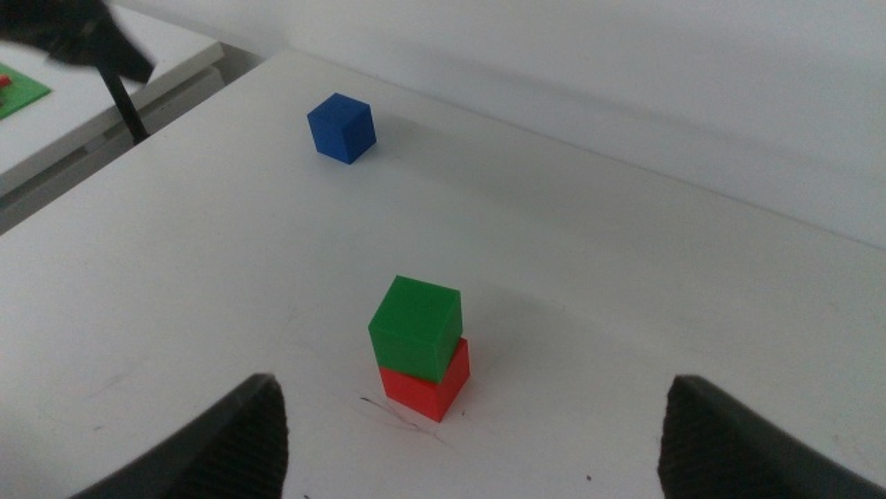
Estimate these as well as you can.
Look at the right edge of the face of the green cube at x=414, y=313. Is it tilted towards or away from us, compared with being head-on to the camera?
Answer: towards us
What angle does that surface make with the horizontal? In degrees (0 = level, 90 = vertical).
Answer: 2 degrees
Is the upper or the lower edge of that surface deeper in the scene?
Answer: the upper edge
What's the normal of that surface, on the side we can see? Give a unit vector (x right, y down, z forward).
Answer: [-0.09, -0.66, -0.75]
